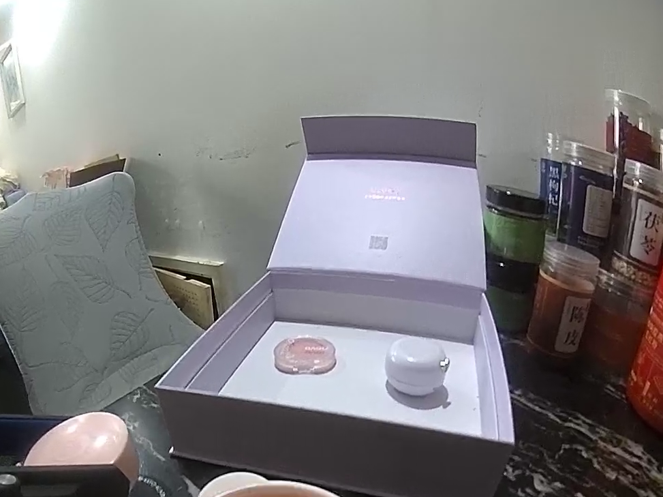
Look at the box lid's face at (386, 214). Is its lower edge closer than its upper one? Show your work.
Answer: Normal (right, down, forward): x=-0.15, y=-0.68, z=-0.72
Result: yes
